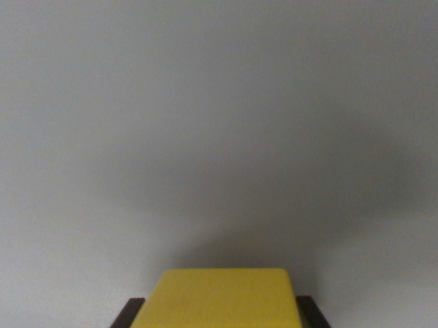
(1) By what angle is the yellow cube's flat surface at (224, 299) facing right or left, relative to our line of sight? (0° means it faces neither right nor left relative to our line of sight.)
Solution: Left by 4 deg
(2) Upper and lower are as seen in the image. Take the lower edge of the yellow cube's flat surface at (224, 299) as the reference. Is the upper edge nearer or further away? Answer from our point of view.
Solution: Further away
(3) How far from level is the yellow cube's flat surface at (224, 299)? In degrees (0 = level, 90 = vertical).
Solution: 84 deg
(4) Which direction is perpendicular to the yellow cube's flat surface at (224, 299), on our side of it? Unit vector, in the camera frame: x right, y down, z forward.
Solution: x=-0.04, y=-0.98, z=-0.20
